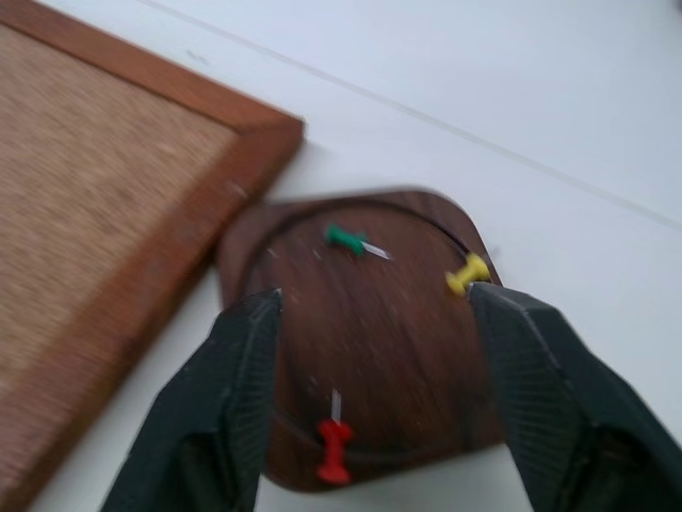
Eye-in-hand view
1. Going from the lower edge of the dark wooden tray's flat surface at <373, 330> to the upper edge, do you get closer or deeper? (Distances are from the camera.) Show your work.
Normal (right, down, forward): x=0.13, y=-0.48, z=-0.87
Result: deeper
